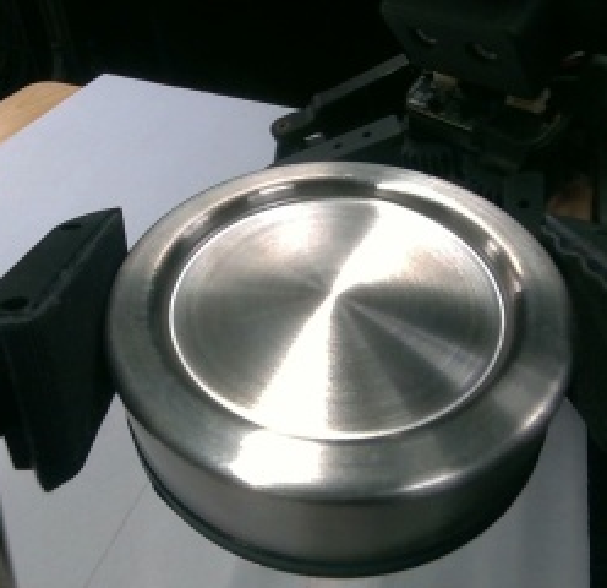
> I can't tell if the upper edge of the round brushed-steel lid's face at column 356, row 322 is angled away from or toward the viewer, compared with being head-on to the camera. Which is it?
Away from the viewer.
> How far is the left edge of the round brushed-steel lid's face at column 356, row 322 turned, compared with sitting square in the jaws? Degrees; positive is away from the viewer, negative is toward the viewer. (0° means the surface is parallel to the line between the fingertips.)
2
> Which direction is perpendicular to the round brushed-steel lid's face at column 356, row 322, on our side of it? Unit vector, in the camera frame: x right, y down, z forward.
x=-0.03, y=-0.66, z=-0.75
